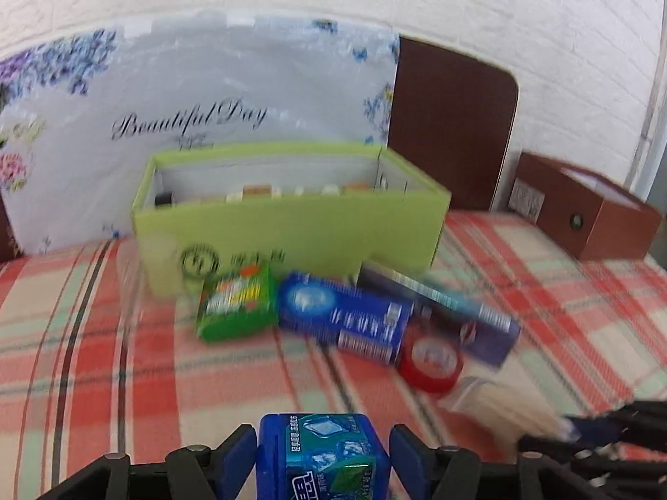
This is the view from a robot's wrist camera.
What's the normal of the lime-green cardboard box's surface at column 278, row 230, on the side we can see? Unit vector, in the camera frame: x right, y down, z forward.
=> [0.31, 0.54, -0.79]
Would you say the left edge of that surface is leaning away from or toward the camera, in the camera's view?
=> toward
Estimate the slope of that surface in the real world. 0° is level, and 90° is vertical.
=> 90 deg
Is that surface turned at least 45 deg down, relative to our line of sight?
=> no
